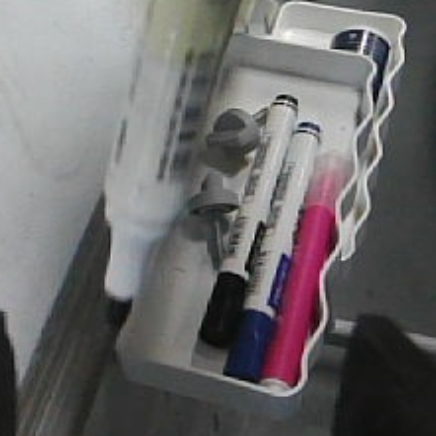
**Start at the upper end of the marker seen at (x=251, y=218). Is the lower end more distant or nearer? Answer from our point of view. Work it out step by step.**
Ends: lower (x=213, y=345); upper (x=288, y=95)
Axis, upper to lower (right, down, forward): (-0.27, 0.80, -0.54)
Result: nearer

